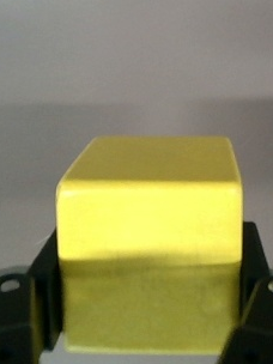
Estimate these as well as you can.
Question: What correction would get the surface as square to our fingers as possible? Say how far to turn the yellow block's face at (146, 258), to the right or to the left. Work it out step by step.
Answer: Normal (right, down, forward): (-0.08, 0.27, -0.96)
Fingers: (0.10, -0.33, 0.94)
Result: turn it left by 1°

